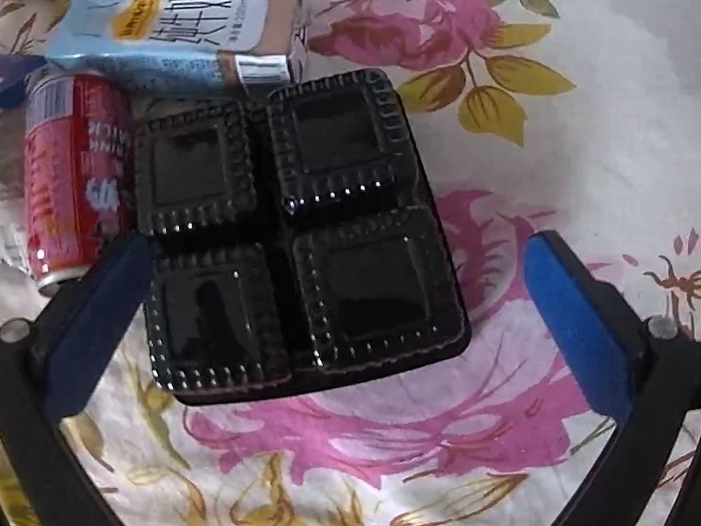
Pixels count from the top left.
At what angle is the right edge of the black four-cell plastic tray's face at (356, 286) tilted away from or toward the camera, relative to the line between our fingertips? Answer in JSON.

{"direction": "toward", "degrees": 5}

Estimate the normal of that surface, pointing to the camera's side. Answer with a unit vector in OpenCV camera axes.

x=-0.04, y=-0.15, z=-0.99

